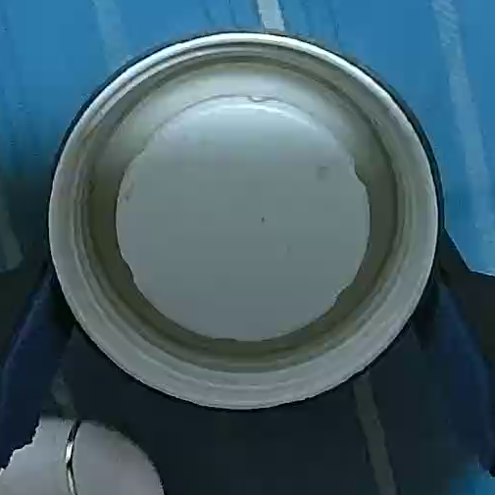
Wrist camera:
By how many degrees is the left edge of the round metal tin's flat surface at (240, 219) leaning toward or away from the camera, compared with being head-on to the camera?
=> 0°.
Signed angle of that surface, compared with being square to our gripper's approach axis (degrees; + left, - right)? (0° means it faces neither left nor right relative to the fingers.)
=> 0
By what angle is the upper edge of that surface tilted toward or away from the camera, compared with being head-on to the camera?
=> 8° toward.
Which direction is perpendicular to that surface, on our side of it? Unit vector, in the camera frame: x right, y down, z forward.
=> (0.01, 0.18, -0.98)
